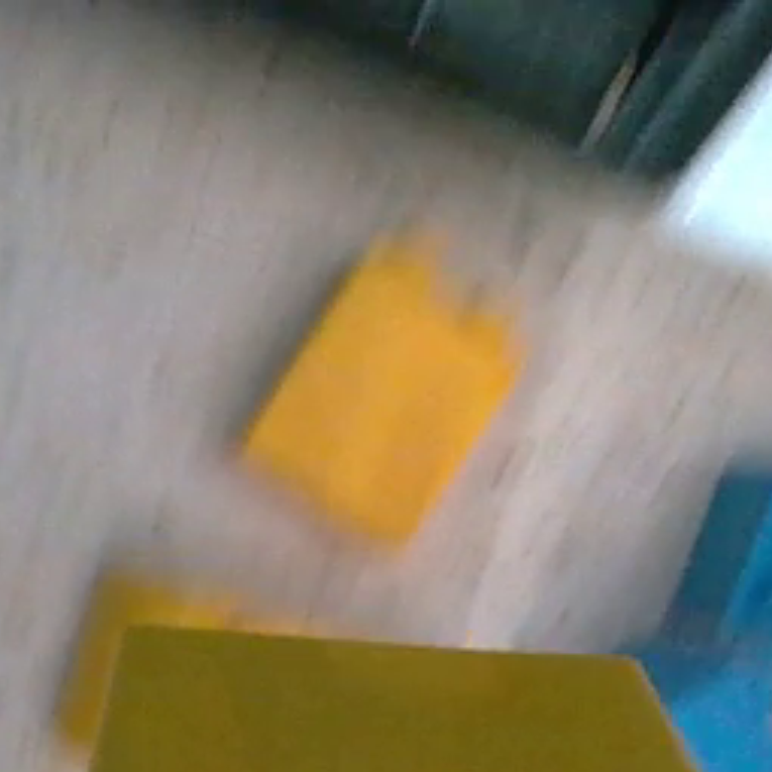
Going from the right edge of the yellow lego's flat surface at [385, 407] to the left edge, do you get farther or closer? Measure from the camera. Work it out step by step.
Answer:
Normal (right, down, forward): [0.28, -0.08, -0.96]
Result: Closer
